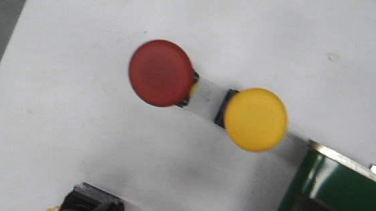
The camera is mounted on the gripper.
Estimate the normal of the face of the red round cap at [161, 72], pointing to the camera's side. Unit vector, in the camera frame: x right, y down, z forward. [-0.05, 0.01, -1.00]
